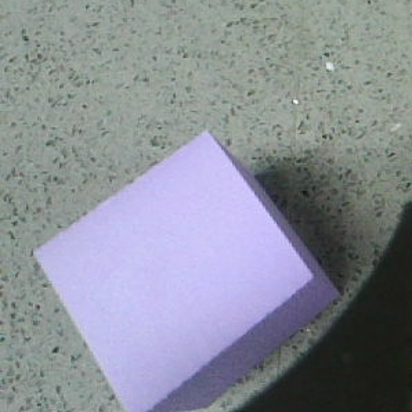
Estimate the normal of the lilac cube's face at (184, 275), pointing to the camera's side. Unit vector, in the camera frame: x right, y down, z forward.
[-0.30, -0.19, -0.94]
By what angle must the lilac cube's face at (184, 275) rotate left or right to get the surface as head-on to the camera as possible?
turn it 19° right
